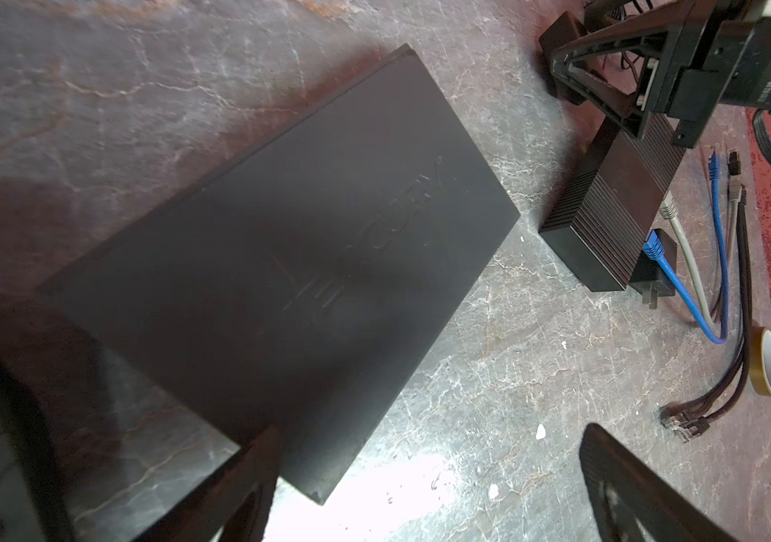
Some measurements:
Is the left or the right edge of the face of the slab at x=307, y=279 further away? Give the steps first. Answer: Normal (right, down, forward): (0.40, -0.10, -0.91)
Result: right
